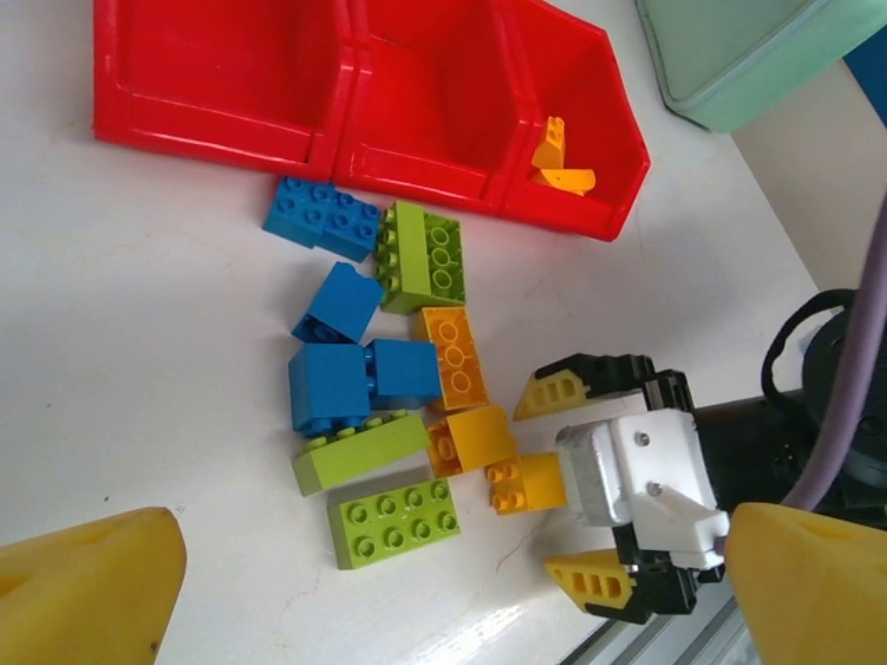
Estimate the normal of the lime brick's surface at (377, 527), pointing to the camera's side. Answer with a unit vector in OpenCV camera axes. (0.49, -0.35, -0.80)
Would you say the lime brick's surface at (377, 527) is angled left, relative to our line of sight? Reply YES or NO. NO
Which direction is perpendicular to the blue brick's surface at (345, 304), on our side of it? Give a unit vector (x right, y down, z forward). (0.49, -0.34, -0.80)
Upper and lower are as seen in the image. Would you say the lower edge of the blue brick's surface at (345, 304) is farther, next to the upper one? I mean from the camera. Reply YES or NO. NO
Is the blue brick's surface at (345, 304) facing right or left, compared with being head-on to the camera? Right
